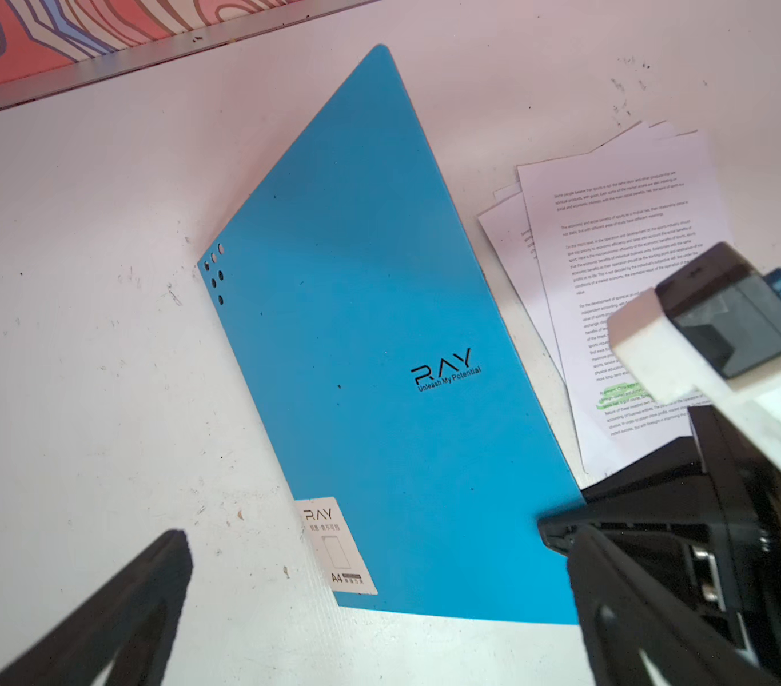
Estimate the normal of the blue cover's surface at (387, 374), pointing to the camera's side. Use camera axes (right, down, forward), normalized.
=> (-0.57, 0.28, -0.77)
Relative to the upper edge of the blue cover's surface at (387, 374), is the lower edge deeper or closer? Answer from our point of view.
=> Deeper.
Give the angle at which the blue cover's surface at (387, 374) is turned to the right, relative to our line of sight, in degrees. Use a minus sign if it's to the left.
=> -38
